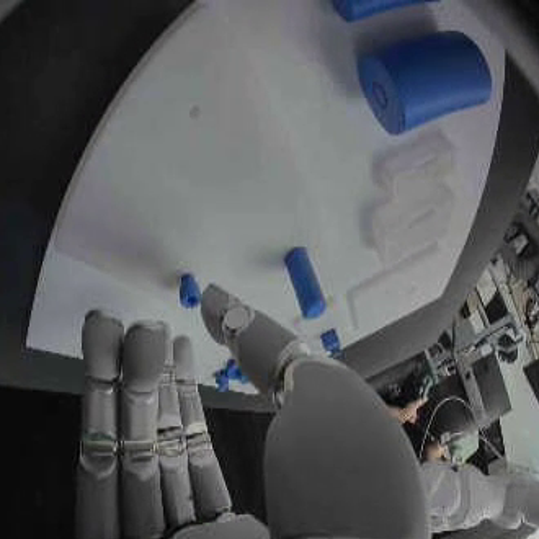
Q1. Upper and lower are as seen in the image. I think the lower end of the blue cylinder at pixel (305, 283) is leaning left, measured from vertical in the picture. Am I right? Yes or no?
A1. No

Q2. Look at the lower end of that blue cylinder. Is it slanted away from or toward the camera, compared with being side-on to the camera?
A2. Toward

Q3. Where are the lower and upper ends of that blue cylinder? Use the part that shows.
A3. (317, 316) and (291, 249)

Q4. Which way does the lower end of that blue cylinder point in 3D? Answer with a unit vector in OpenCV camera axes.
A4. (0.27, 0.69, -0.67)

